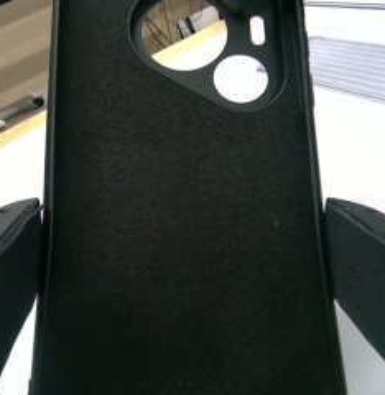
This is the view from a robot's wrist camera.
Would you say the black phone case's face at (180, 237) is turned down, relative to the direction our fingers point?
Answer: No
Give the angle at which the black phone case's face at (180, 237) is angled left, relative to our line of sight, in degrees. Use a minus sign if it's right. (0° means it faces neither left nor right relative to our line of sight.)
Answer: -4
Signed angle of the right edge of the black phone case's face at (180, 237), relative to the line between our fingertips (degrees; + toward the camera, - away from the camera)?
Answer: 1
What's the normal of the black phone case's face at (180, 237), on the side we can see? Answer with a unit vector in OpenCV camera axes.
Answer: x=0.11, y=-0.16, z=-0.98
